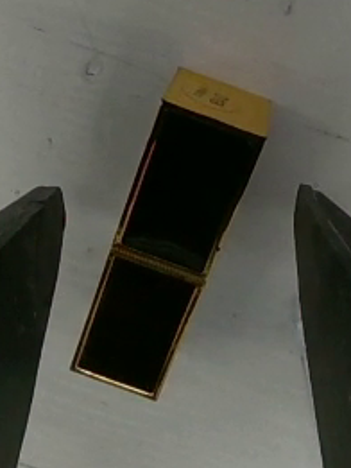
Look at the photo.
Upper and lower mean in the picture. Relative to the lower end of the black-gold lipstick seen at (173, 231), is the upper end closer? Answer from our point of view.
yes
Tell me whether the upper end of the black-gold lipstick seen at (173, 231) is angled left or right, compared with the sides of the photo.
right
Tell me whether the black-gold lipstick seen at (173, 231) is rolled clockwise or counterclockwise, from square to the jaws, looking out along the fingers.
clockwise
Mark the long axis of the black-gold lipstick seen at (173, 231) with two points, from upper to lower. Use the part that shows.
(227, 85) and (116, 386)
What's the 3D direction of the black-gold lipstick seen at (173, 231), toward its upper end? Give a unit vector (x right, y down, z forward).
(0.30, -0.80, -0.53)
